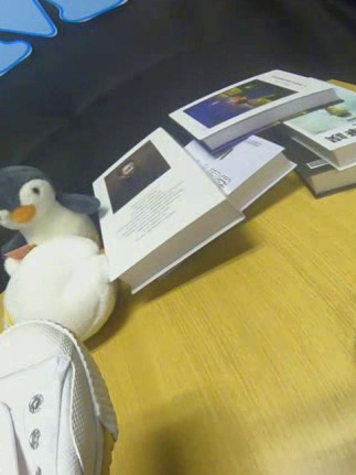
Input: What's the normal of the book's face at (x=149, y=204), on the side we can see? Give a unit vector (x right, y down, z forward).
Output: (-0.62, -0.54, -0.57)
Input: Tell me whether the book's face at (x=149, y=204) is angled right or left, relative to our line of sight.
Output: left
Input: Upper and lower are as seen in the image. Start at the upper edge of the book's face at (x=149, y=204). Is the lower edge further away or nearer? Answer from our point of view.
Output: nearer
